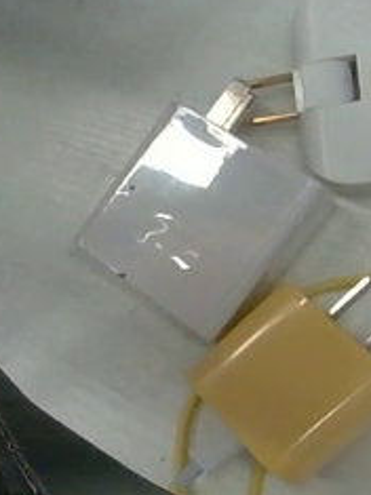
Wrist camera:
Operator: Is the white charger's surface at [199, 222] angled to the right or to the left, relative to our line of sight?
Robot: Left
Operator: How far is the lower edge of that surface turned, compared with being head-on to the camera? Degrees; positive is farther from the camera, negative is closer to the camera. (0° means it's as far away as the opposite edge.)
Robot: -10
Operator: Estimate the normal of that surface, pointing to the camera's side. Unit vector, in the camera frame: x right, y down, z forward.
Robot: [-0.19, -0.15, -0.97]
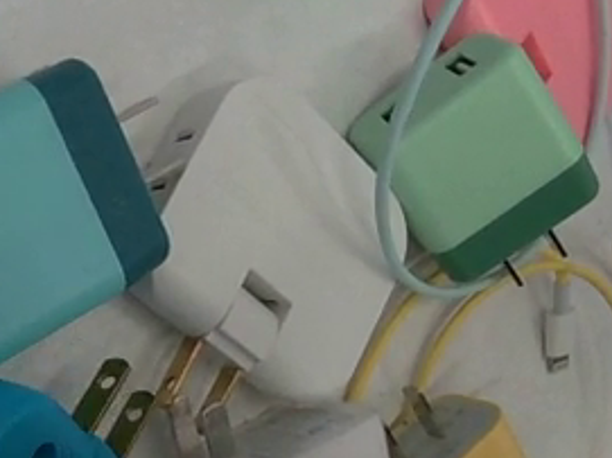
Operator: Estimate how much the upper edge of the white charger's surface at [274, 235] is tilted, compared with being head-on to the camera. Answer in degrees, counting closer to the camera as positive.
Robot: -3
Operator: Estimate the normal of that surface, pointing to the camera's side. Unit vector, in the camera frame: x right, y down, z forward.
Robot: [0.67, -0.04, -0.74]
